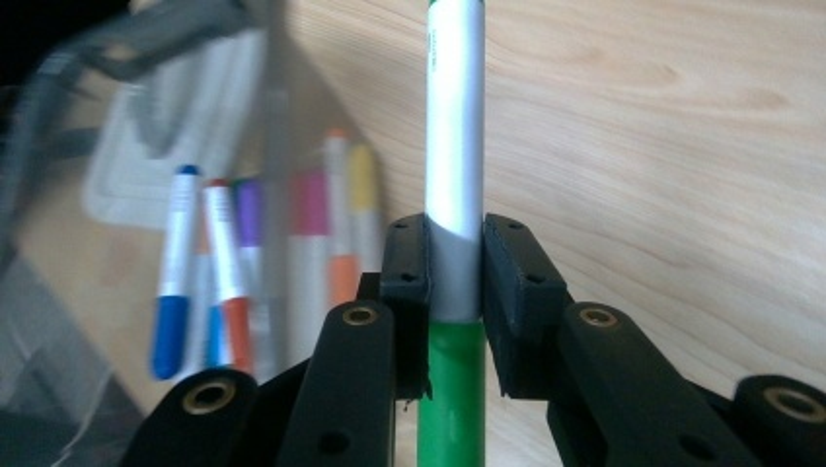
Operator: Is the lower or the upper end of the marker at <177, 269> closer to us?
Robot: The lower end
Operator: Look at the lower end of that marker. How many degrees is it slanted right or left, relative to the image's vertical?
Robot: 6 degrees left
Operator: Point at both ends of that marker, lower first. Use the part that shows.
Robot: <166, 378> and <187, 165>
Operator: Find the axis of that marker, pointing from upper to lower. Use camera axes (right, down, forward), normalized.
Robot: (0.08, 0.94, -0.33)
